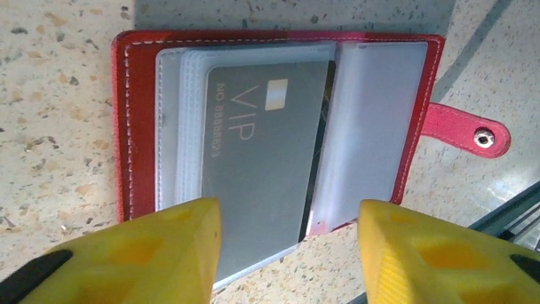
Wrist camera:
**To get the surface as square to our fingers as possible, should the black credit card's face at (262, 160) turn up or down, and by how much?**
turn it 3 deg down

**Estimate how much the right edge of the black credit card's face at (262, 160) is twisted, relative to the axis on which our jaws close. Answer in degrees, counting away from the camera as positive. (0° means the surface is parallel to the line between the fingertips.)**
37

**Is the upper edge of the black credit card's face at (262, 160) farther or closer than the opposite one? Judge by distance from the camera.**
closer

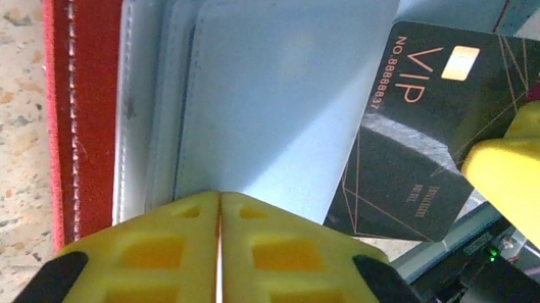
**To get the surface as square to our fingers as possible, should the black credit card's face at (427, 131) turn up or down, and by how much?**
0 deg

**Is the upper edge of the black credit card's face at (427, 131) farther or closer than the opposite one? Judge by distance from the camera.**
closer

